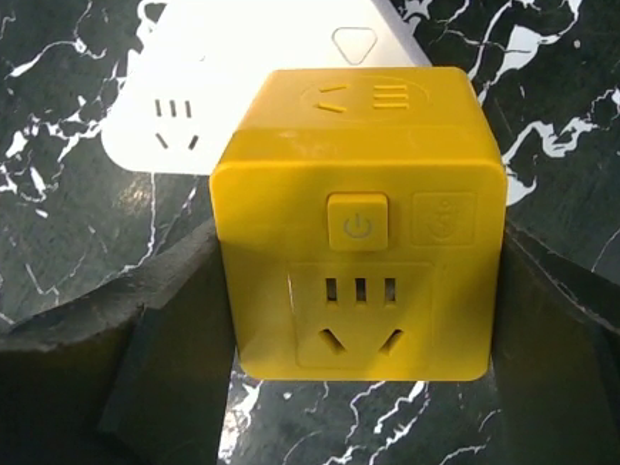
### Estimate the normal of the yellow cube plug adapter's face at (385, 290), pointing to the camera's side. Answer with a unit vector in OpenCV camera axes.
[-0.11, 0.56, -0.82]

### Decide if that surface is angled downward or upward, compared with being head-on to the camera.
Down.

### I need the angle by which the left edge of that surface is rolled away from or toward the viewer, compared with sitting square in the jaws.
Away by 1°.

